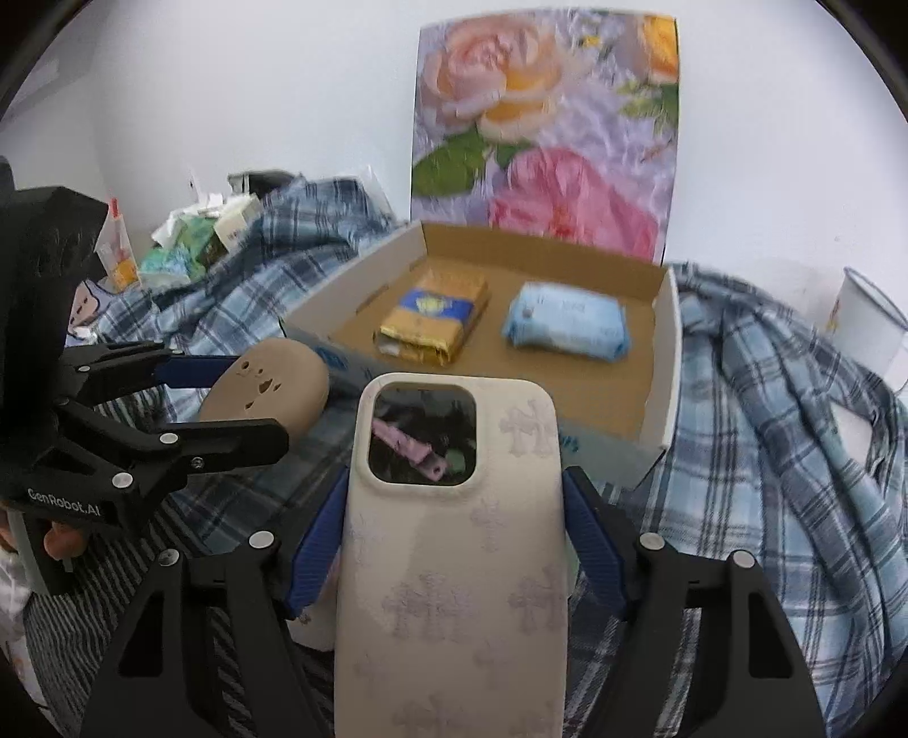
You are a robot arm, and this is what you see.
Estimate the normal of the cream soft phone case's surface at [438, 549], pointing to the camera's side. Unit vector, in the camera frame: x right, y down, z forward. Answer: [-0.01, -0.58, -0.81]
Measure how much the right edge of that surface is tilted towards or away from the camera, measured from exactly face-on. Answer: towards the camera by 3 deg
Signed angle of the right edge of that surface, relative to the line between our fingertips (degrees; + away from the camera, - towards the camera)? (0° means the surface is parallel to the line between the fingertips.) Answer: -1
